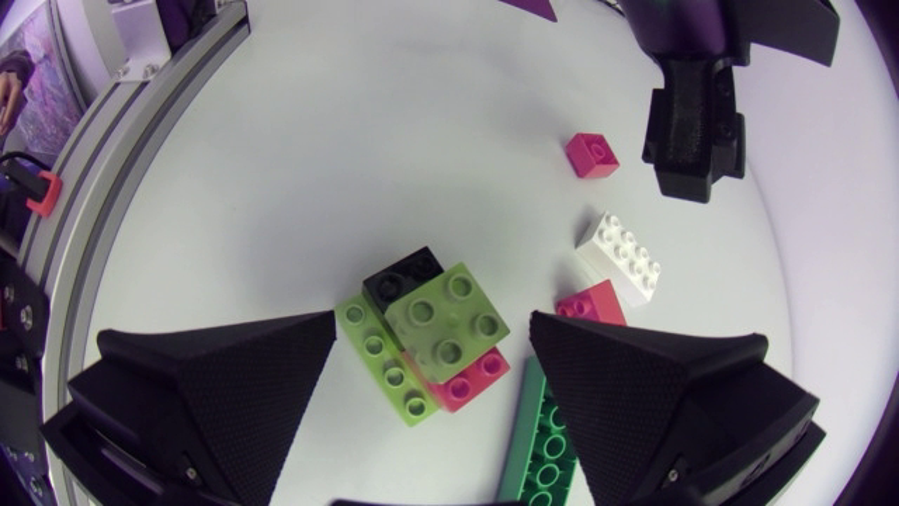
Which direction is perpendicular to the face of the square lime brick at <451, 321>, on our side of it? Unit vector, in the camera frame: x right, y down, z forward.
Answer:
x=0.15, y=-0.31, z=-0.94
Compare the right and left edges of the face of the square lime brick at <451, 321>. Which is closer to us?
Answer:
left
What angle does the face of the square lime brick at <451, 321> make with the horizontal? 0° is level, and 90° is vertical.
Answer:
8°
